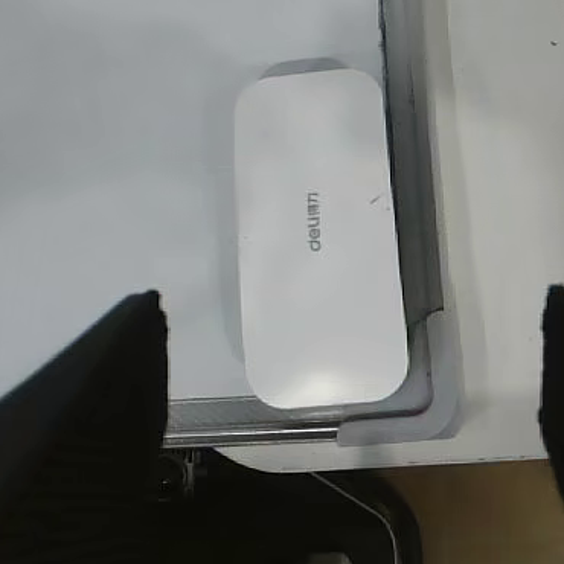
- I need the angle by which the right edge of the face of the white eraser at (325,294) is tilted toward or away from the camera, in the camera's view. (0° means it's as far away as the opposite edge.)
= 7° toward the camera
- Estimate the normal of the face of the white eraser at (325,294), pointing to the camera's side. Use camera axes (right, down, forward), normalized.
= x=-0.19, y=-0.10, z=-0.98
